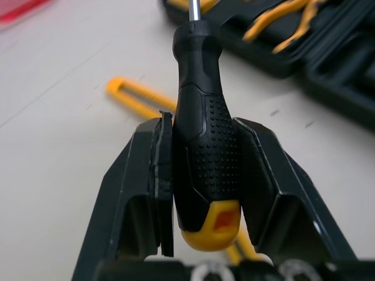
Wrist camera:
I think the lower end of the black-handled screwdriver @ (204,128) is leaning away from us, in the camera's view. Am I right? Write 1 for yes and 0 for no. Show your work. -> Ends: lower (217,250); upper (189,0)
Axis, upper to lower (right, down, forward): x=0.07, y=0.91, z=-0.40
Result: 0
